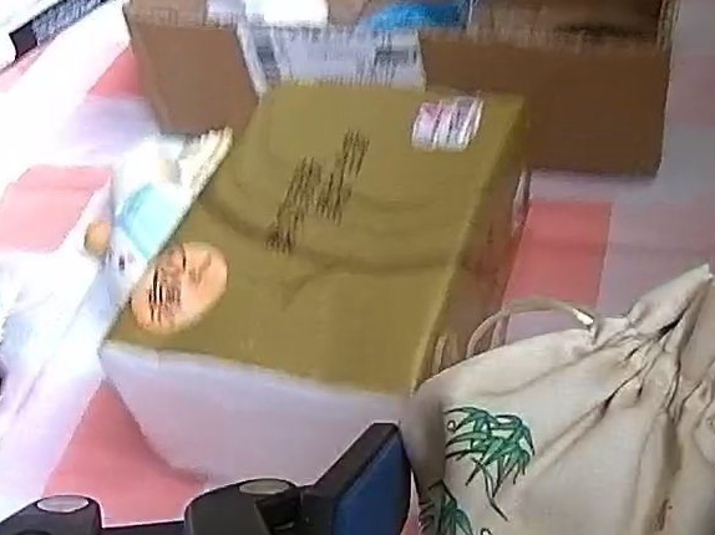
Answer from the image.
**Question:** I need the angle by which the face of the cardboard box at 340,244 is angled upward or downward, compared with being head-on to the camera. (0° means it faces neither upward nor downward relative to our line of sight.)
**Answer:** Upward by 46 deg.

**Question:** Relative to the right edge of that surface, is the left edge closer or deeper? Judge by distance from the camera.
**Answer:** Deeper.

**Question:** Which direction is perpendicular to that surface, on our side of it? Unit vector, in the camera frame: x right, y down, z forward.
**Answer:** x=-0.16, y=-0.70, z=-0.70

